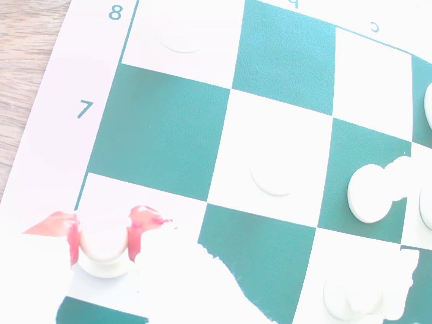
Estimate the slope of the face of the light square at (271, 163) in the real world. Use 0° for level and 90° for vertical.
0°
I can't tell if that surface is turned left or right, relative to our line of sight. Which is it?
Right
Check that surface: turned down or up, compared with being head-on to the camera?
Up
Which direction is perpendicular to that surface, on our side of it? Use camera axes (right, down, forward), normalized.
x=0.14, y=-0.25, z=-0.96
